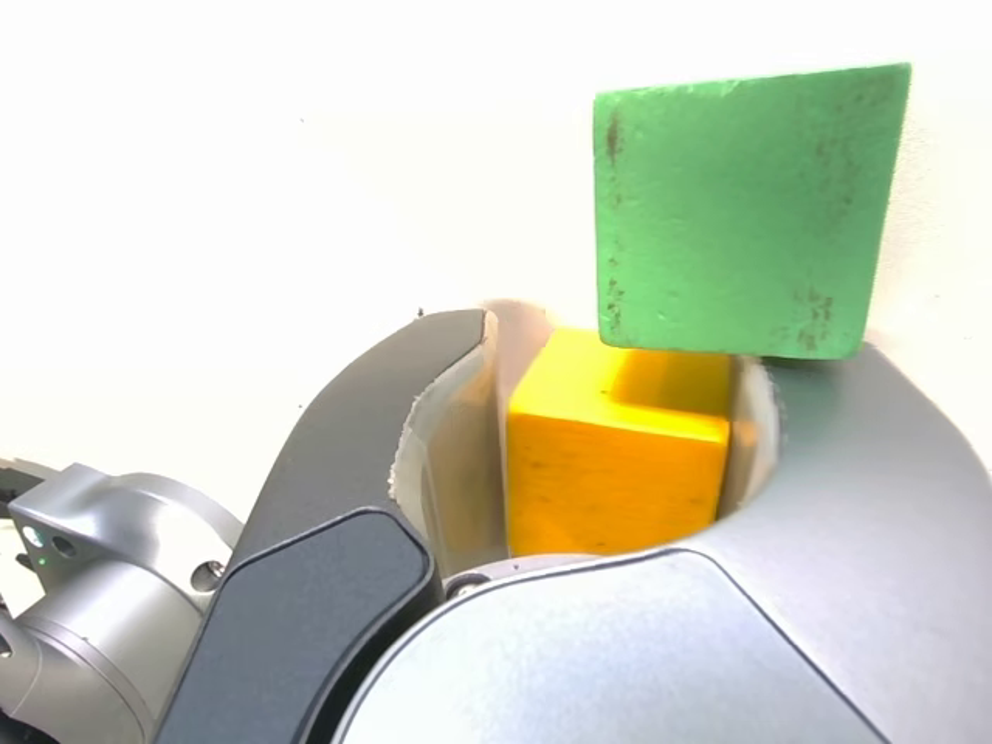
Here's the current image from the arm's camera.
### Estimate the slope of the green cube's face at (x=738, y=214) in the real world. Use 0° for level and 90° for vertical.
4°.

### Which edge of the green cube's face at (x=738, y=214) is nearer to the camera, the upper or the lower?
The upper edge.

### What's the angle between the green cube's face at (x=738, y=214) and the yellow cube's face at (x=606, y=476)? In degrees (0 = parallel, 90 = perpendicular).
2°.

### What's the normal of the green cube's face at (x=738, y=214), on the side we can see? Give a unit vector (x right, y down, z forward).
(-0.34, 0.38, -0.86)

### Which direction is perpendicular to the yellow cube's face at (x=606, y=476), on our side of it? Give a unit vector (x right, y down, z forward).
(-0.31, 0.40, -0.86)

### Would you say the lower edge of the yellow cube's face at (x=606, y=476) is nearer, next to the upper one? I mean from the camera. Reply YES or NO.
NO

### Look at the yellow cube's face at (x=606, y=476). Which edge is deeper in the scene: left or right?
The left edge.

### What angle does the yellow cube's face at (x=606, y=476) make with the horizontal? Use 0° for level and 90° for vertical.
3°.

